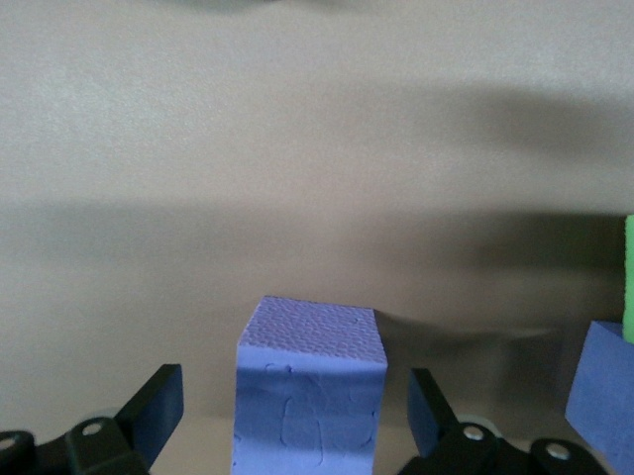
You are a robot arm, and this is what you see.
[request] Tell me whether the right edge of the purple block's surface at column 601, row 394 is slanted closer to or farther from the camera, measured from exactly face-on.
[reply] Closer to the camera.
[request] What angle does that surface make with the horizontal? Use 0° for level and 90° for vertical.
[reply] 88 deg.
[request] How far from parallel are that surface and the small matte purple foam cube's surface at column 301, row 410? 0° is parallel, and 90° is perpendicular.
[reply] 88 deg.
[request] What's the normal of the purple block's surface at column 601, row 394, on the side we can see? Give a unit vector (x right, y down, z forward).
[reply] (-0.99, -0.12, -0.02)
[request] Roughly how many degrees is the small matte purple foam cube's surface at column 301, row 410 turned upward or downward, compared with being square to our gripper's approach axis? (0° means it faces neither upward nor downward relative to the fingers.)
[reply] Downward by 5 deg.
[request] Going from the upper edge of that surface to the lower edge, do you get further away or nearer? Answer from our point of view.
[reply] Further away.
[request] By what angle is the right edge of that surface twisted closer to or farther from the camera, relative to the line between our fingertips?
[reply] Closer to the camera by 2 deg.
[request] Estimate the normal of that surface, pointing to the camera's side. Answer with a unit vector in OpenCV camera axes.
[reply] (-0.04, 0.16, -0.99)
